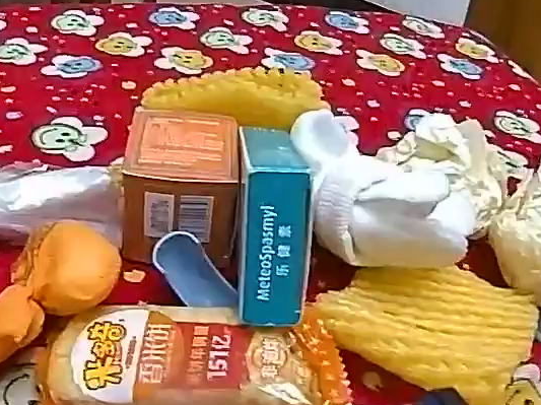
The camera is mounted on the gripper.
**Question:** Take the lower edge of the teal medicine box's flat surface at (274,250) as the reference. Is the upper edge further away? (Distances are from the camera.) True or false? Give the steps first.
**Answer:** Normal (right, down, forward): x=0.06, y=0.25, z=-0.97
Result: False.

